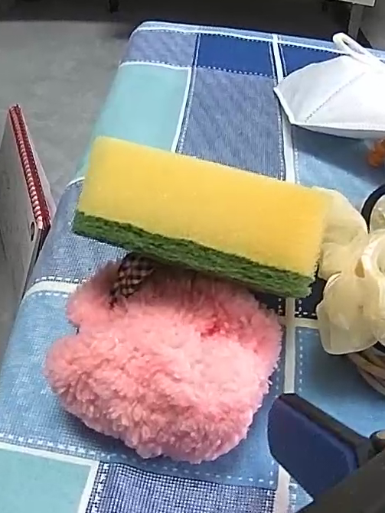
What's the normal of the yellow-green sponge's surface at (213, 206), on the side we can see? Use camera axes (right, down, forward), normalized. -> [-0.03, -0.17, -0.99]
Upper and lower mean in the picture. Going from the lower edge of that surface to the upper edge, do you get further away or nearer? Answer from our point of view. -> further away
